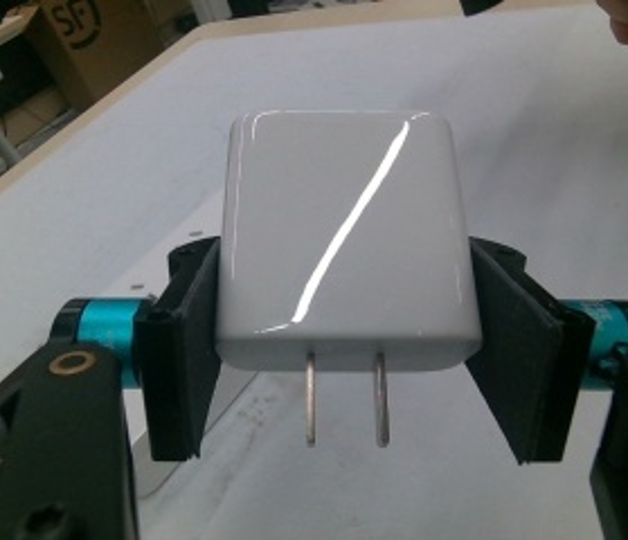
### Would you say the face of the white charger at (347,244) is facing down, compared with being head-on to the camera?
Nope

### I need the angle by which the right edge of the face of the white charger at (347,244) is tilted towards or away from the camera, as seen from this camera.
Away by 4 deg

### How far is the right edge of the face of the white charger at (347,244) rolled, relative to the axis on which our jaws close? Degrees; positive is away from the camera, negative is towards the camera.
-2

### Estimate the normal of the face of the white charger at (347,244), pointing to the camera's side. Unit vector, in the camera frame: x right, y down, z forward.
[0.00, -0.43, -0.90]

